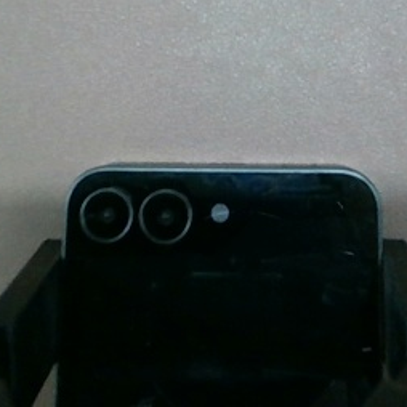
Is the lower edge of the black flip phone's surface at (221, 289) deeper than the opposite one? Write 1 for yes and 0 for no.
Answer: 1
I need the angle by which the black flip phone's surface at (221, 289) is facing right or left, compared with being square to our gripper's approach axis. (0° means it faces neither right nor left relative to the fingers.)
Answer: right by 1°
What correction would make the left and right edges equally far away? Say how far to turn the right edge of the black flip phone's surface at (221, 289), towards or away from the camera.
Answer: turn it away from the camera by 3°
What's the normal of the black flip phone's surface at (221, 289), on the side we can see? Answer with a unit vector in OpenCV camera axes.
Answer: (-0.08, 0.12, -0.99)
